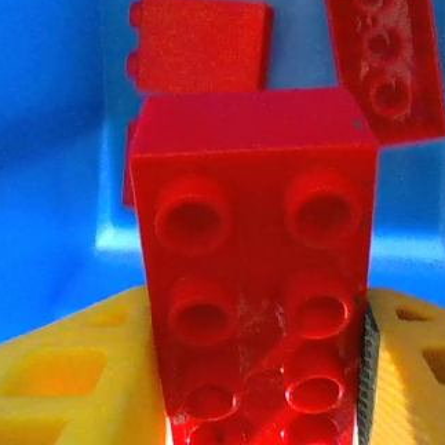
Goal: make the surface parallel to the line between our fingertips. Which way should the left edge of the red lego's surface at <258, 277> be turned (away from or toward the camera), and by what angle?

turn it away from the camera by 3°

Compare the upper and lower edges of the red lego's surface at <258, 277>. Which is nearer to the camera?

upper

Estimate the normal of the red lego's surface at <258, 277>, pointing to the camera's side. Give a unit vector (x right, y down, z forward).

[-0.01, 0.54, -0.84]

